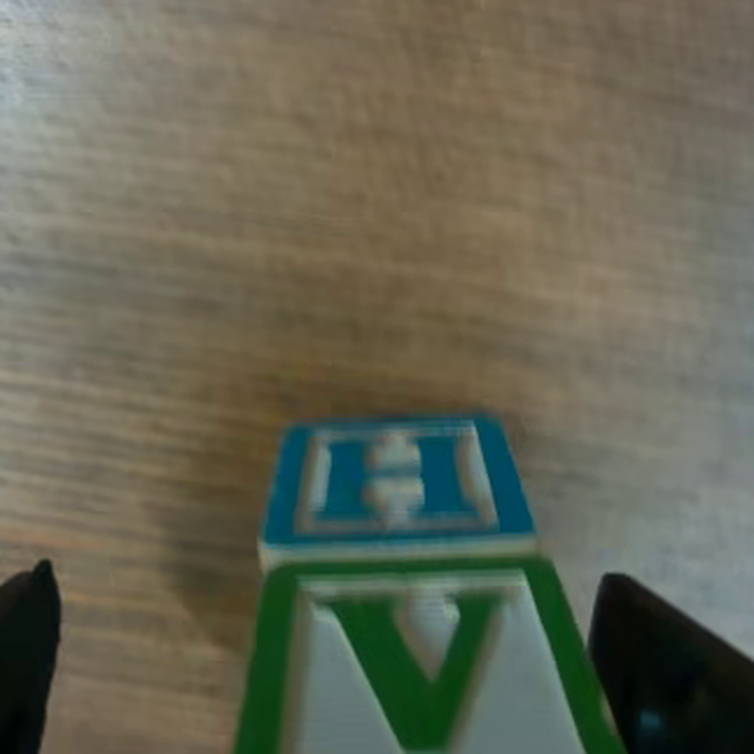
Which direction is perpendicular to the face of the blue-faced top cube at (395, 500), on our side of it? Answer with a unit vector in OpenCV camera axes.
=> x=-0.03, y=-0.90, z=-0.43
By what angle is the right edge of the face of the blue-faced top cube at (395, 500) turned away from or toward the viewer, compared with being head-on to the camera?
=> Toward the viewer by 1 deg
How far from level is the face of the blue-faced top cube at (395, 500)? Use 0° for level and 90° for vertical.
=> 88 deg
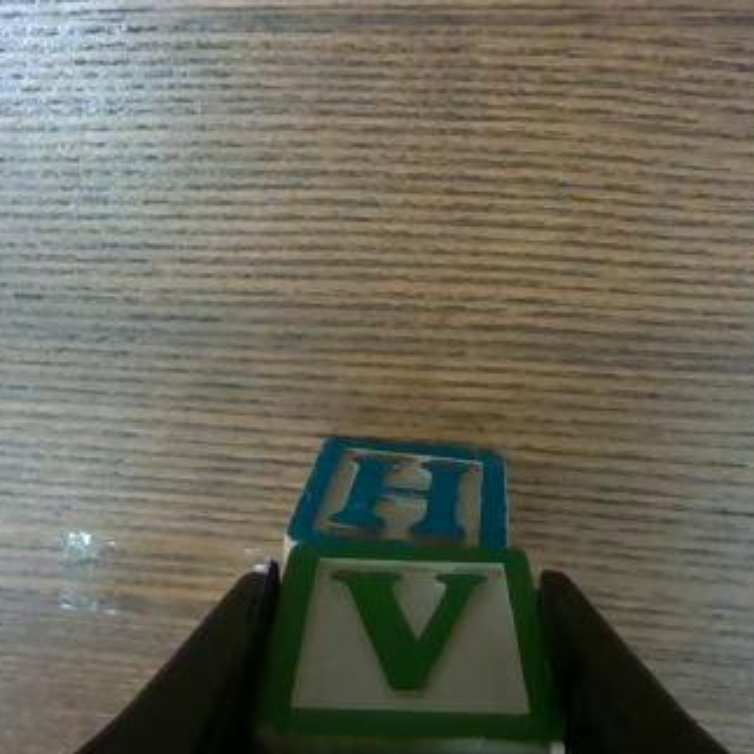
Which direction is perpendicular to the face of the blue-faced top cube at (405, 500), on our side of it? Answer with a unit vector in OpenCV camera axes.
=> x=0.06, y=-0.92, z=-0.38
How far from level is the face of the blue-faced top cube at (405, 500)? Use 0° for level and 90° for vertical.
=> 89 deg
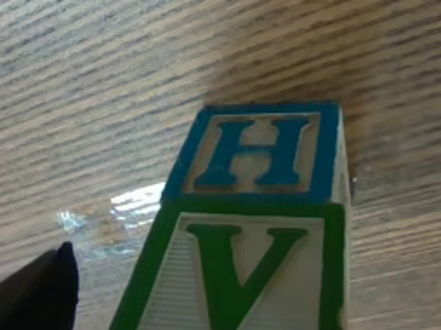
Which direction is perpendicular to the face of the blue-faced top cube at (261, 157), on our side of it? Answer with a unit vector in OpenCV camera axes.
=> x=-0.18, y=-0.77, z=-0.61
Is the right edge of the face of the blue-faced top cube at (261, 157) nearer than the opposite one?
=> Yes
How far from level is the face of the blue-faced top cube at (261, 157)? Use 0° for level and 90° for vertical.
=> 90 deg
